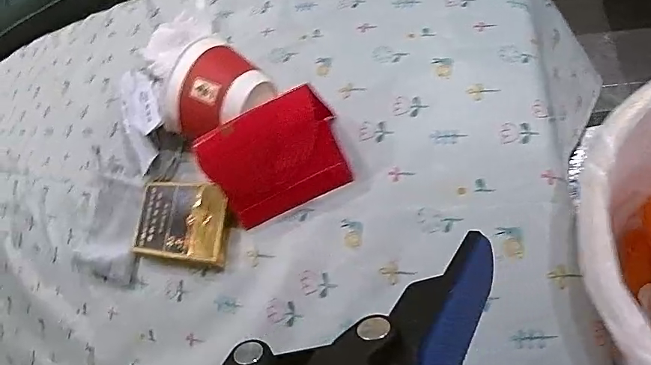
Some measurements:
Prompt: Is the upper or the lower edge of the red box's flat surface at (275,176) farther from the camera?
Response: lower

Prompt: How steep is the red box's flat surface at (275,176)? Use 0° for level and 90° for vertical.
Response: 64°

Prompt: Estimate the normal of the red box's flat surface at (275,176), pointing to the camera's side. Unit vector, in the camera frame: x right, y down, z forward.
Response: [0.07, 0.53, -0.85]

